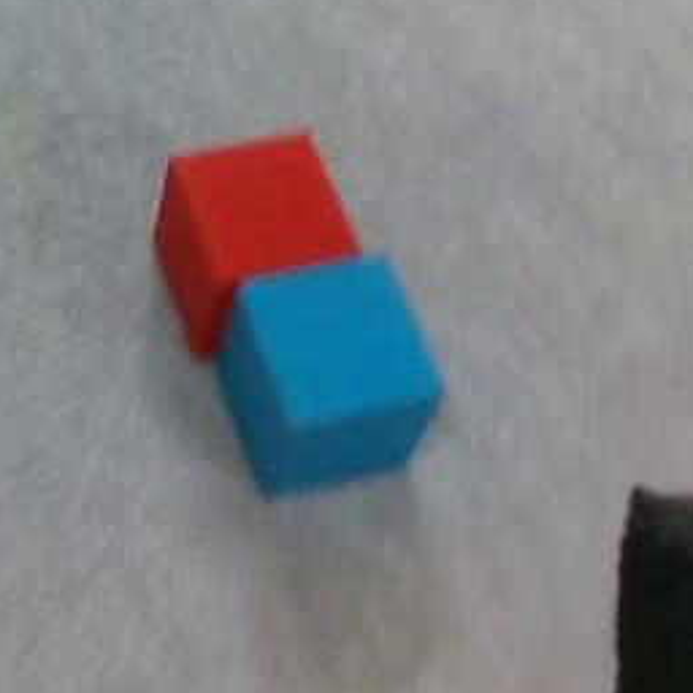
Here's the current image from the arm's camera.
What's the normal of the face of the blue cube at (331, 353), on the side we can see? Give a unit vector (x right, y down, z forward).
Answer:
x=0.19, y=-0.47, z=-0.86
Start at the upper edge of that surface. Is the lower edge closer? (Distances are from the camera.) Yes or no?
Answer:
Yes
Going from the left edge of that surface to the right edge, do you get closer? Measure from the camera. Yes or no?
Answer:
No
